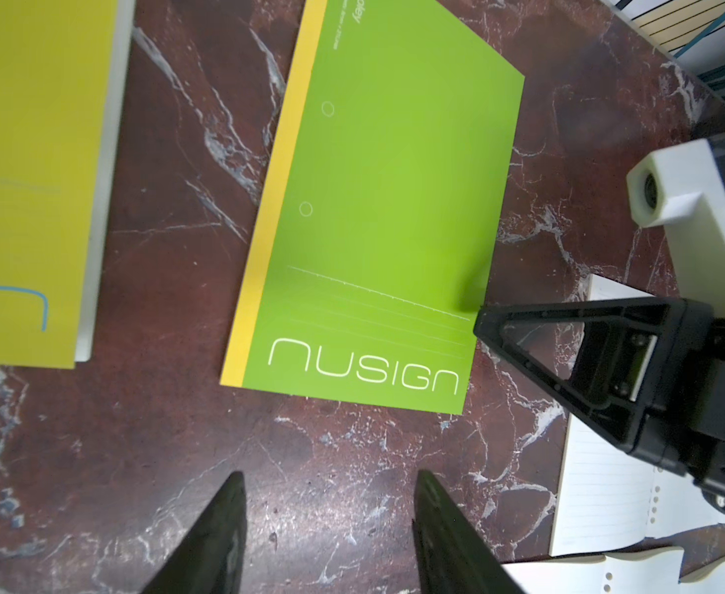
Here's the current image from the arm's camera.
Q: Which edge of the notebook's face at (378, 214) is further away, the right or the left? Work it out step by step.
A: Normal (right, down, forward): [0.52, 0.04, -0.86]
Result: right
